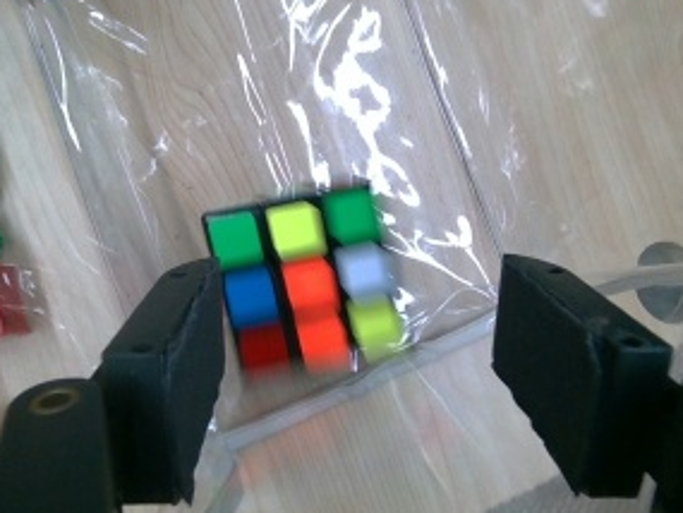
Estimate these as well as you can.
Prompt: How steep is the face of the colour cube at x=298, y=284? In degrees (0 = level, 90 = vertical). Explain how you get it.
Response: Normal (right, down, forward): [0.15, -0.01, -0.99]
Up: [0.24, -0.10, -0.96]
Result: 8°

